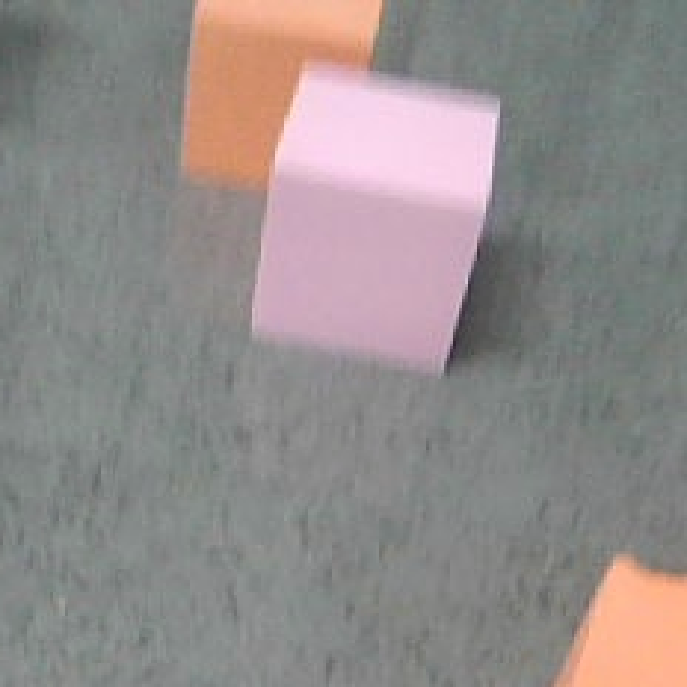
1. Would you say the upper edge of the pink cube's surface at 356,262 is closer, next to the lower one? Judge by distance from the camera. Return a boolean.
true
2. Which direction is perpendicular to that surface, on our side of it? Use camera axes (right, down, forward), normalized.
[-0.14, 0.58, -0.80]
